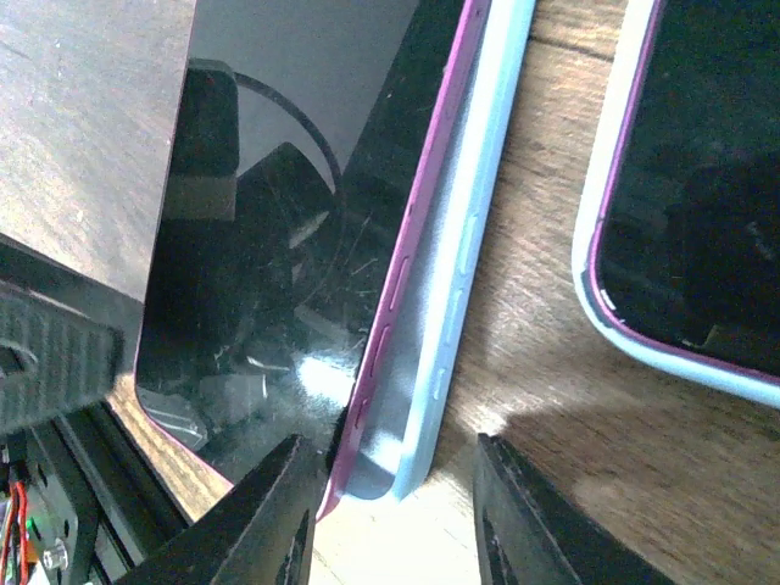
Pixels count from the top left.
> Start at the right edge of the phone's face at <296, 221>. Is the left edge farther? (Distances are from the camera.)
Yes
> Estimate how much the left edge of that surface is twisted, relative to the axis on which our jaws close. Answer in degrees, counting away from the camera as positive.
30
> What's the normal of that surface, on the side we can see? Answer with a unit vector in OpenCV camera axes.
(-0.51, 0.06, -0.86)
